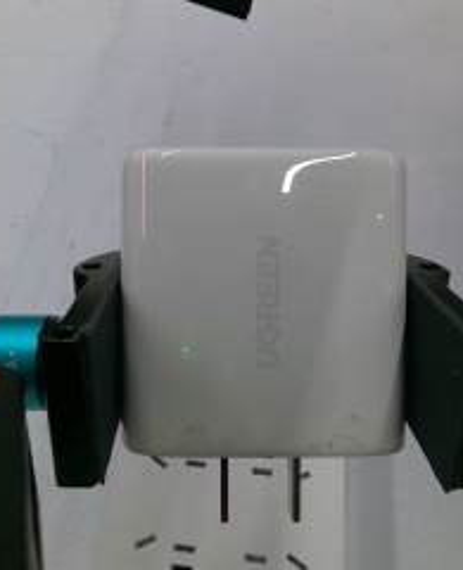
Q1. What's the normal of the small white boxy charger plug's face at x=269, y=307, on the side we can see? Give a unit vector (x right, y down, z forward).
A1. x=0.02, y=0.07, z=-1.00

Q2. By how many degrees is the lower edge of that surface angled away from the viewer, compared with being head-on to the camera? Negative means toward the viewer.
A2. 6

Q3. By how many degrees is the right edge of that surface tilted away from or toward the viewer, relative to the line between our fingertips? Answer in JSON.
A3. {"direction": "toward", "degrees": 1}

